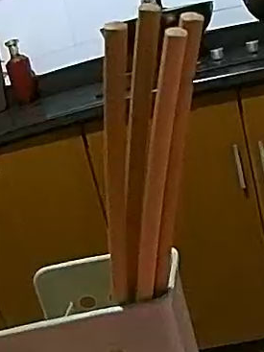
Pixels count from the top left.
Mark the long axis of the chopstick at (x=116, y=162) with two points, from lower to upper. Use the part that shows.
(x=118, y=303) and (x=120, y=22)
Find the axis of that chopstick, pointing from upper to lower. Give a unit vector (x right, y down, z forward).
x=-0.01, y=0.81, z=0.59
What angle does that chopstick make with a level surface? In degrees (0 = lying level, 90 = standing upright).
62°
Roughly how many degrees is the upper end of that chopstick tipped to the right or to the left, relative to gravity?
Right by 13°
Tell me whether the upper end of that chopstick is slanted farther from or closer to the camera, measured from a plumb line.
Closer
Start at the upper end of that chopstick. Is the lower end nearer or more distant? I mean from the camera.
More distant
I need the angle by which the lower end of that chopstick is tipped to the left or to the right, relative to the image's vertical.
0°
